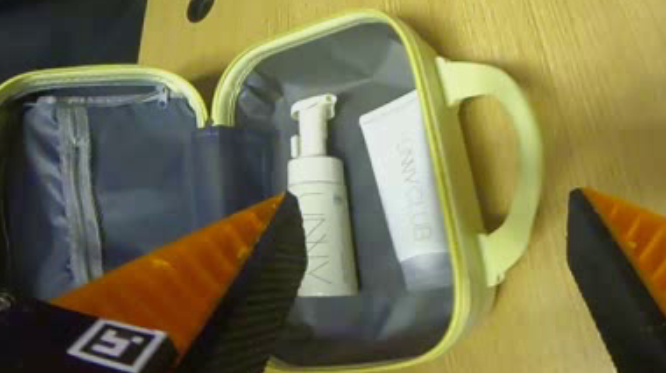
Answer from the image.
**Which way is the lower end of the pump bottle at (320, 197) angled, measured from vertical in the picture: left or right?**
right

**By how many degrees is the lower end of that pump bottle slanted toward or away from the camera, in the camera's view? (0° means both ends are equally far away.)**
toward by 8°

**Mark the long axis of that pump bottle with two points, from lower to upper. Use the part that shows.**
(340, 297) and (305, 96)

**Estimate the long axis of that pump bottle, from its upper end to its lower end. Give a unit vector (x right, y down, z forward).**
(0.14, 0.98, -0.15)

